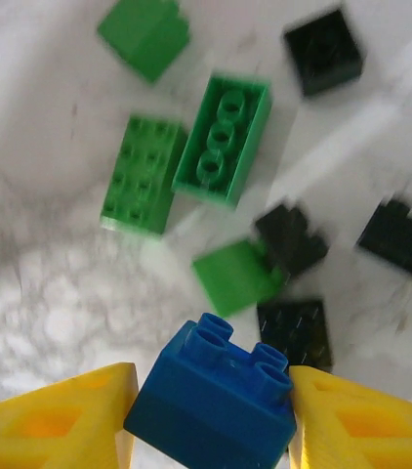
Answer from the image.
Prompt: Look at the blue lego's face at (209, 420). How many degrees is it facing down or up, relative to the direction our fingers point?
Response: 23° up.

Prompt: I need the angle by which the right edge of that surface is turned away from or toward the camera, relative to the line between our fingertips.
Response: 6° toward.

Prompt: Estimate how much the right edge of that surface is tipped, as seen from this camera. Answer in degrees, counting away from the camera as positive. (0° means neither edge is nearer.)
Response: -8

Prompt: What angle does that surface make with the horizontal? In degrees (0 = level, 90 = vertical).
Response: 13°.

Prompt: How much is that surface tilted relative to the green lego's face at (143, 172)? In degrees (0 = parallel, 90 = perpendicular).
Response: 10°.

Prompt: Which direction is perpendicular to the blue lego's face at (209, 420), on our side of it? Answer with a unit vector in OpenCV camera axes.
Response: [-0.13, 0.01, -0.99]

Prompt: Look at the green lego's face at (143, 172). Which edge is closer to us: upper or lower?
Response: Lower.

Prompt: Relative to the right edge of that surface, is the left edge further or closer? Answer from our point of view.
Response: Further.

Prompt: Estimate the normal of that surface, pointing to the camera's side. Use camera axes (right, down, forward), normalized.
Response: [-0.24, -0.13, -0.96]

